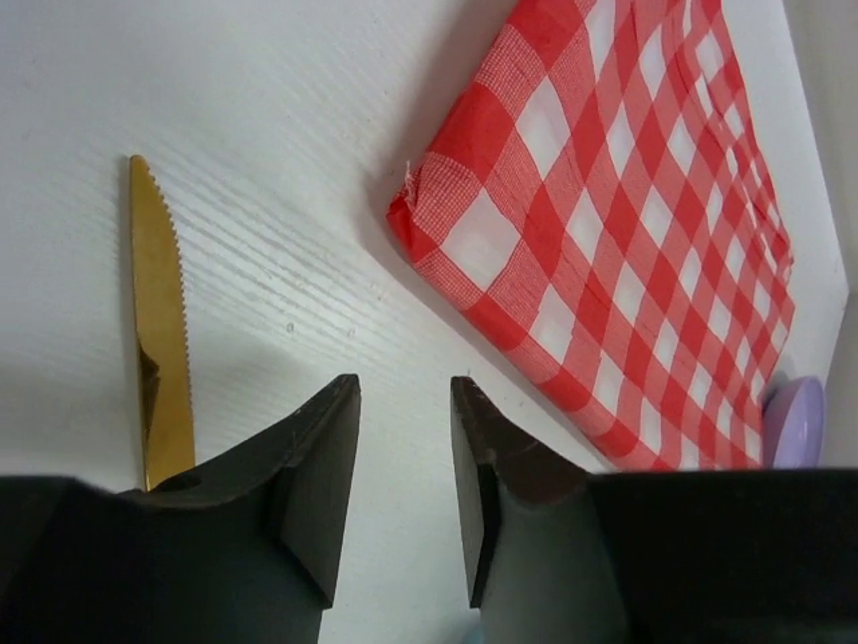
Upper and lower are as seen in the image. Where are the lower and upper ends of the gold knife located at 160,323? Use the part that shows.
172,485 and 150,157

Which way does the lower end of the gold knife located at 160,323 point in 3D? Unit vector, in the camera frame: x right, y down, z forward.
(-0.02, 0.99, 0.17)

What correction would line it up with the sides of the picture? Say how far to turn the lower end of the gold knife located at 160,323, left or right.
Turn it left by 4°

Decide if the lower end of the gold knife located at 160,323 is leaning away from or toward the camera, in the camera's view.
Away

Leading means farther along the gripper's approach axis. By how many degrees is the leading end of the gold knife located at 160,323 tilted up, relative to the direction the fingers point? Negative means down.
49

